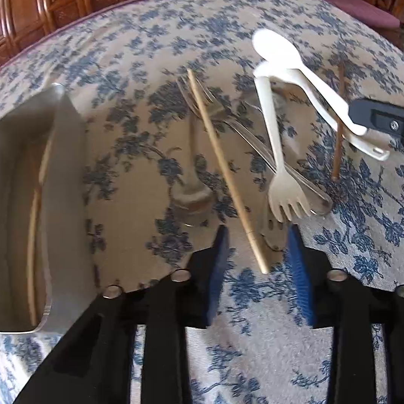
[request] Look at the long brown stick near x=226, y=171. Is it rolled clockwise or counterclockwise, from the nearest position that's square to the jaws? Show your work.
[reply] Ends: upper x=188, y=68; lower x=268, y=273
Axis, lower to upper (right, down, forward): (-0.28, -0.87, 0.42)
Fingers: (0.22, -0.38, 0.90)
Result: counterclockwise
